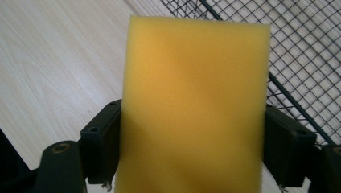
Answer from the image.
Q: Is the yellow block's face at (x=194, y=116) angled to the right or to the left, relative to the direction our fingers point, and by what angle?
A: 1 degree to the left
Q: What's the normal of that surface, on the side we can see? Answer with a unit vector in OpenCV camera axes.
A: (0.00, 0.00, -1.00)
